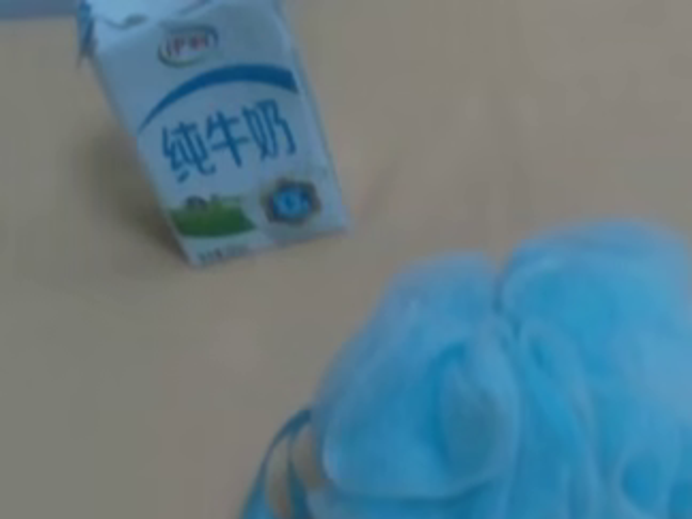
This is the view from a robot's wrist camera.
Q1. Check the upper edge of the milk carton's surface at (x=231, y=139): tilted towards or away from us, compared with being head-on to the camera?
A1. towards us

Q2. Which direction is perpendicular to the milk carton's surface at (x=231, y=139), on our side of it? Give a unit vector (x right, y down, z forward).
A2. (0.14, 0.64, -0.76)

